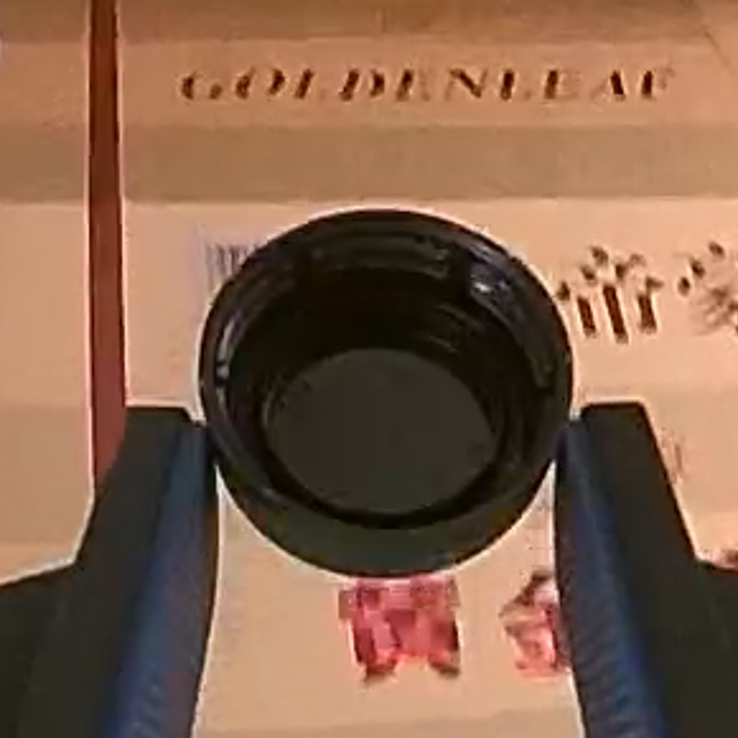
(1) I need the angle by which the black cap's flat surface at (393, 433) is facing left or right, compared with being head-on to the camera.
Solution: right by 6 deg
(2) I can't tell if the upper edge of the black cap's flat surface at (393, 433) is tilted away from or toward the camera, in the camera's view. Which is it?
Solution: away
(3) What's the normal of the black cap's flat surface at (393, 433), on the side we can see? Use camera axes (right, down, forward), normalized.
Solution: [0.09, -0.19, -0.98]
